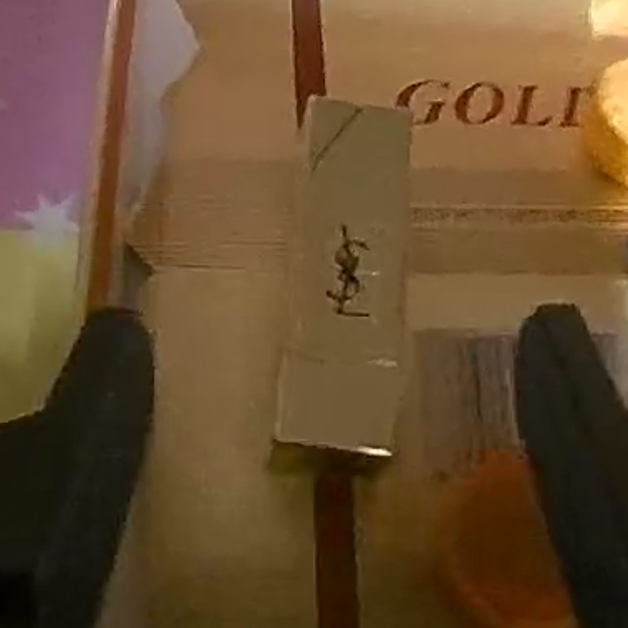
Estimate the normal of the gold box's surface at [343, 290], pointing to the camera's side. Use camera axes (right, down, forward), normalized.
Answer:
x=0.08, y=-0.38, z=-0.92
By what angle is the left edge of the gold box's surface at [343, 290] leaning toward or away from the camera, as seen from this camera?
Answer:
Toward by 7 degrees
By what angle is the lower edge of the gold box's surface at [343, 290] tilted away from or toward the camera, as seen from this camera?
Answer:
Toward by 24 degrees
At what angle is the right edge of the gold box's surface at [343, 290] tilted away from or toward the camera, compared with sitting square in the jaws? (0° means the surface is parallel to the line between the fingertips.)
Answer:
Away by 5 degrees
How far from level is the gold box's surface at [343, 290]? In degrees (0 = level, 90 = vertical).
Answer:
6 degrees
